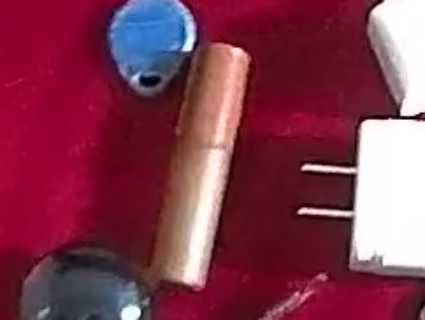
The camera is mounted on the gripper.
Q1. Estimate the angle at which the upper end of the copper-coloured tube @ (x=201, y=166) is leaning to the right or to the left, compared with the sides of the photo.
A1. 12 deg right.

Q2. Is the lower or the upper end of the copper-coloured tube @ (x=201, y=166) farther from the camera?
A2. Upper.

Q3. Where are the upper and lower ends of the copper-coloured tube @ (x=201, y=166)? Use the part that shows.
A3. (x=227, y=45) and (x=175, y=288)

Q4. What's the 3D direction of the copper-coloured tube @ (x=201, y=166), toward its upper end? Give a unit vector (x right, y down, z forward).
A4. (0.20, -0.95, 0.25)

